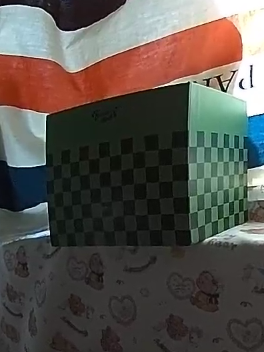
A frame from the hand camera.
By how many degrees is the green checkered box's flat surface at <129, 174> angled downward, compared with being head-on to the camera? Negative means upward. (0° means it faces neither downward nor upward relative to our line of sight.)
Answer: 4
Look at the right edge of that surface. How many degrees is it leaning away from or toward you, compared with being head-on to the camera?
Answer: Toward by 37°.
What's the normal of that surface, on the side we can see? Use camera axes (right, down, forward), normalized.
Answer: x=-0.60, y=0.06, z=-0.80
